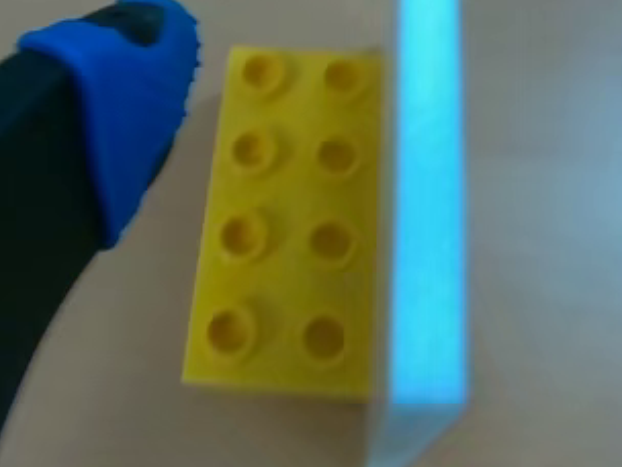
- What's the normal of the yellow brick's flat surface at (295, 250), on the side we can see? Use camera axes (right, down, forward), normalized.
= (-0.10, -0.19, -0.98)
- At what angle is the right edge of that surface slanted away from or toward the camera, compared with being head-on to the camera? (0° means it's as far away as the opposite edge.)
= 7° toward
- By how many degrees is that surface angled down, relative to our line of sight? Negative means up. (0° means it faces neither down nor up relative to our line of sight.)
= -10
